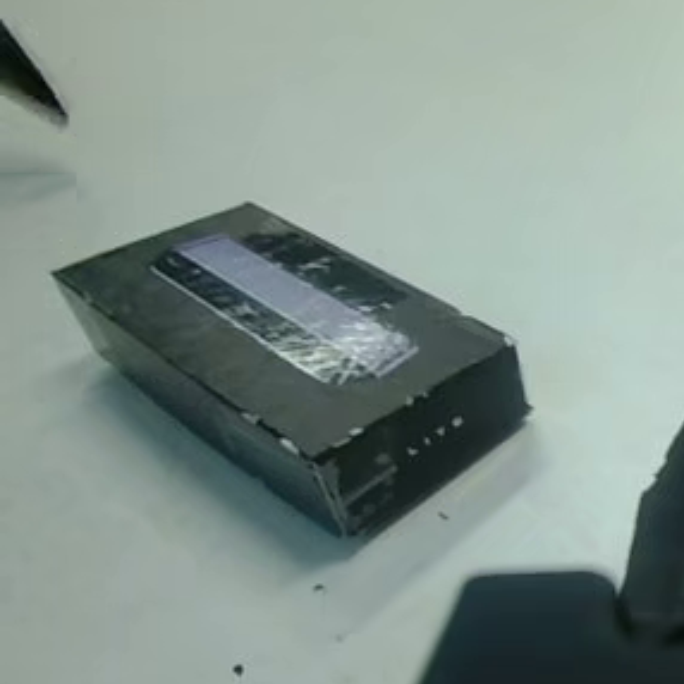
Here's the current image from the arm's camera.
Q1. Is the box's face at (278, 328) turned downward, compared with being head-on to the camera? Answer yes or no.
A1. No.

